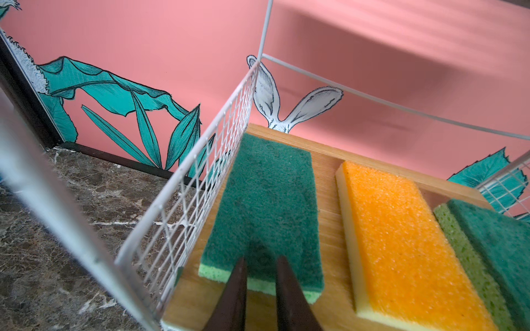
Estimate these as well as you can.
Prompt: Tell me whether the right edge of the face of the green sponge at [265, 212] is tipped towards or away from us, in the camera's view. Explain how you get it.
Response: Normal (right, down, forward): [0.20, -0.69, -0.69]
Result: Away.

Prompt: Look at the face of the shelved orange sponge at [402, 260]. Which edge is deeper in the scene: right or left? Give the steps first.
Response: Normal (right, down, forward): [0.18, -0.70, -0.69]
Result: Right.

